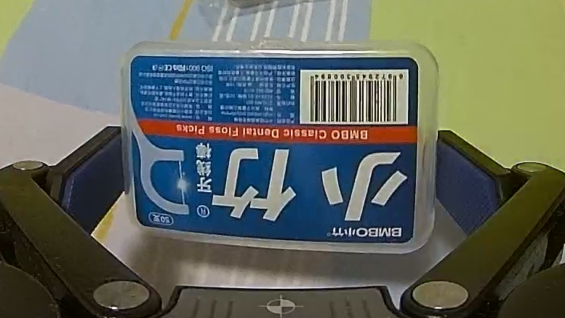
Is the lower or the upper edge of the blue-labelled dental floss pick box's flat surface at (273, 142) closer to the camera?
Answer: the upper edge
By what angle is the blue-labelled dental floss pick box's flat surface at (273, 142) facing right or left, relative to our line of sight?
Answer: left by 10°
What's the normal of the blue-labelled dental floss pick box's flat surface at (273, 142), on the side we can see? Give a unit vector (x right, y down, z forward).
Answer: (-0.15, 0.18, -0.97)
